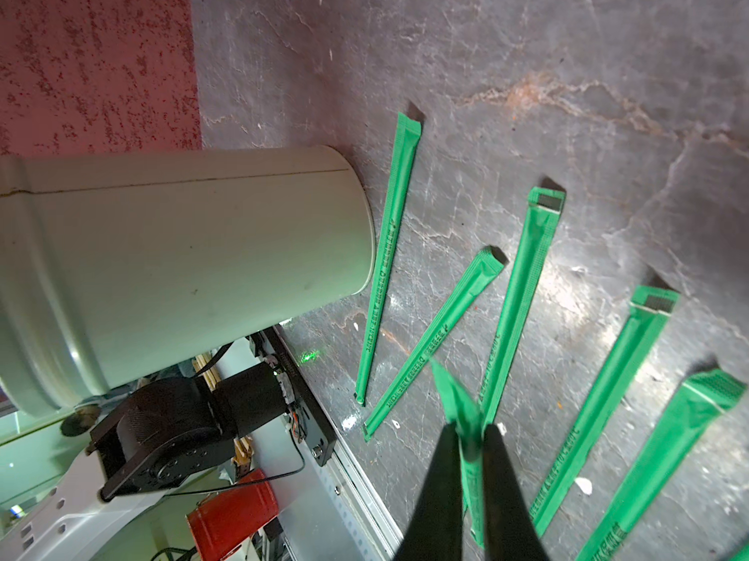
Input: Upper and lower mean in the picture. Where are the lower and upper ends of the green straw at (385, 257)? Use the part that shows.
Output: (358, 405) and (410, 116)
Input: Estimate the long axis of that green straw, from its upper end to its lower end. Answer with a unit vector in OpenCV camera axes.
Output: [-0.12, 0.76, 0.64]
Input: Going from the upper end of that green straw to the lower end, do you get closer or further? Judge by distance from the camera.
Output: further
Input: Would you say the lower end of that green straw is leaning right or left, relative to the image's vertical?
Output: left
